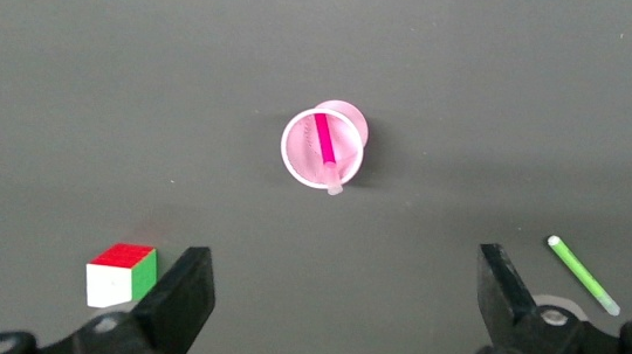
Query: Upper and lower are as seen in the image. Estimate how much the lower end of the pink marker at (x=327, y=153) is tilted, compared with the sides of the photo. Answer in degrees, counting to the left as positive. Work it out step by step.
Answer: Ends: lower (x=335, y=194); upper (x=319, y=113)
Result: -11
